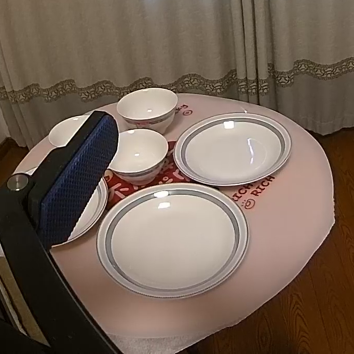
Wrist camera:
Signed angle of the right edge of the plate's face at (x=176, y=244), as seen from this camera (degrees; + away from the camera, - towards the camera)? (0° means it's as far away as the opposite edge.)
-15
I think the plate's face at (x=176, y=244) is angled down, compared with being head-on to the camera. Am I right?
no
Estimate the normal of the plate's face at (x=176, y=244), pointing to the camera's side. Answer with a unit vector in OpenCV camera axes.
(-0.19, -0.69, -0.70)
